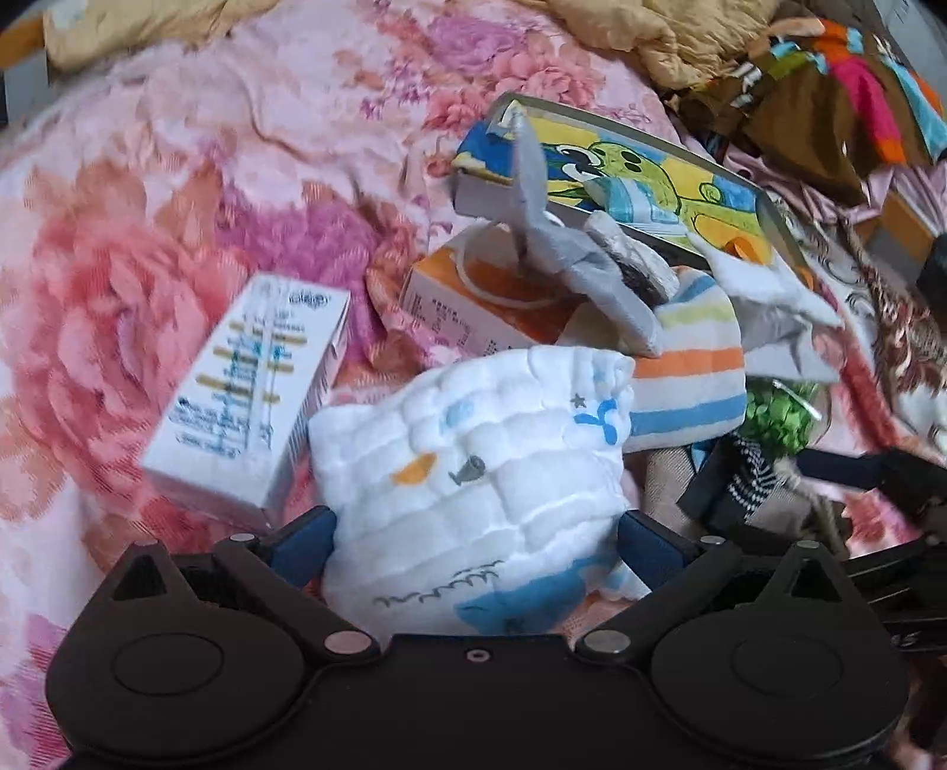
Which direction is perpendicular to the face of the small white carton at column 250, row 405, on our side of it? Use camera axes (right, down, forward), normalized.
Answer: x=0.29, y=-0.58, z=-0.76
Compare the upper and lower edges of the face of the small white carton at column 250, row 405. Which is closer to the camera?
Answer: Lower
